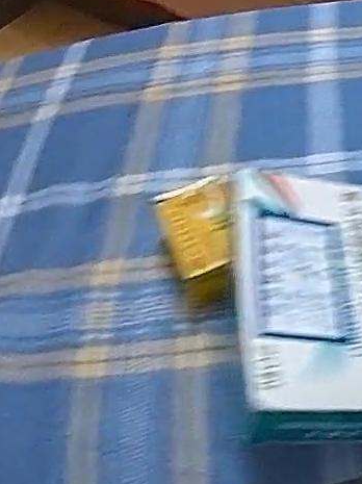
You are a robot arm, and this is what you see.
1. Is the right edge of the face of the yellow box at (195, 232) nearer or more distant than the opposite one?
Nearer.
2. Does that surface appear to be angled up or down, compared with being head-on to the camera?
Up.
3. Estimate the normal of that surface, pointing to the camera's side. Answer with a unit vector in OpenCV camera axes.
(-0.25, -0.65, -0.71)
